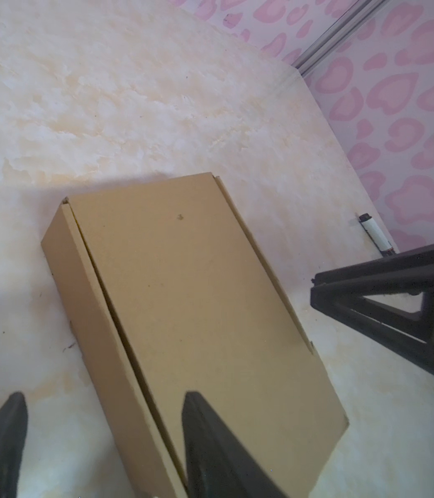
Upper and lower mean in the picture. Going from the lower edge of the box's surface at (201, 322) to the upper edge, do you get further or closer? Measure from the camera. further
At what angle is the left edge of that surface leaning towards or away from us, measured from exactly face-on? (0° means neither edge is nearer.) towards by 45 degrees
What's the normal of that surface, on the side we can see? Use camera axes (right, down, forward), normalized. [0.71, -0.40, -0.58]
